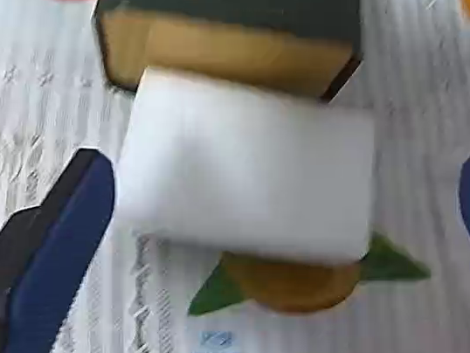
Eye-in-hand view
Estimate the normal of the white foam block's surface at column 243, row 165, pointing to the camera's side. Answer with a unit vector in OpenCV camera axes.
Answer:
x=0.10, y=-0.14, z=-0.99
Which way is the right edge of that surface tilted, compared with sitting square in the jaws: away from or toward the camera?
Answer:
away
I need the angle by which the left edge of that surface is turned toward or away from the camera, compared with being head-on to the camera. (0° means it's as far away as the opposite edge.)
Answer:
toward by 6 degrees
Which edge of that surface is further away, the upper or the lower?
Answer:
upper
